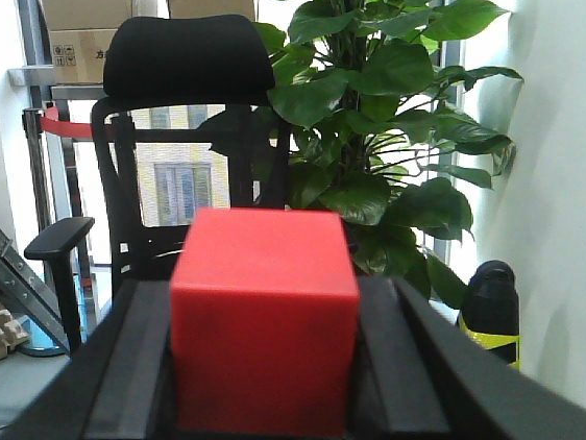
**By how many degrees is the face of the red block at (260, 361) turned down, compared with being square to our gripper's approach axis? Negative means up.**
2

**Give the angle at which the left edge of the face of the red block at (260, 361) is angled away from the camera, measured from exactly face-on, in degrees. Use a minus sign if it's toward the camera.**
0

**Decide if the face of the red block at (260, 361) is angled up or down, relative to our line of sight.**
down

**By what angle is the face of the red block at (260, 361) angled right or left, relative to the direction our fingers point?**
left by 1°

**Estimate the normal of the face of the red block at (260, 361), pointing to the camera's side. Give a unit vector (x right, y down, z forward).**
[0.06, 0.47, -0.88]

